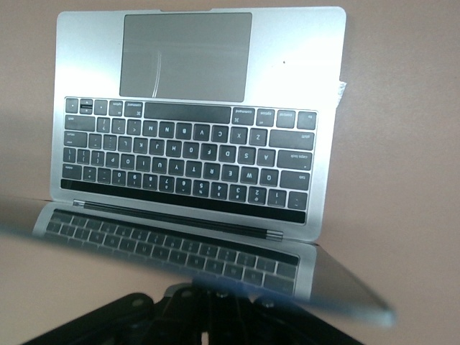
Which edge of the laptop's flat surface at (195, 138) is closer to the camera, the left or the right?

the right edge

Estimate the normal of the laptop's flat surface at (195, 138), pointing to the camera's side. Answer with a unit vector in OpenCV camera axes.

[-0.23, 0.04, -0.97]

